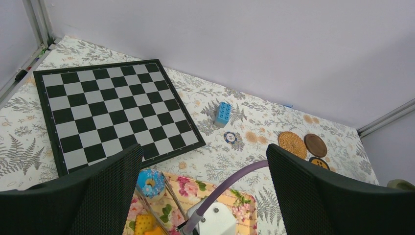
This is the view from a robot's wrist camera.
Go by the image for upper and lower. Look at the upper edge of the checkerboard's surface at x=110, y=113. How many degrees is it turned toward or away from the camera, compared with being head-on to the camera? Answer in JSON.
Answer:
{"direction": "away", "degrees": 35}
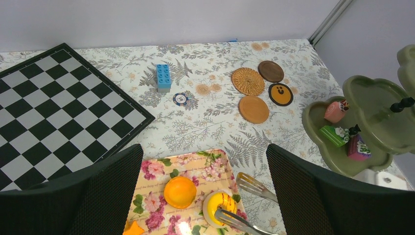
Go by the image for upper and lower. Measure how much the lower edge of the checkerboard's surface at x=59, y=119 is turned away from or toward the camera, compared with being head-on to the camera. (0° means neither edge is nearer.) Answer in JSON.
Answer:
{"direction": "toward", "degrees": 30}
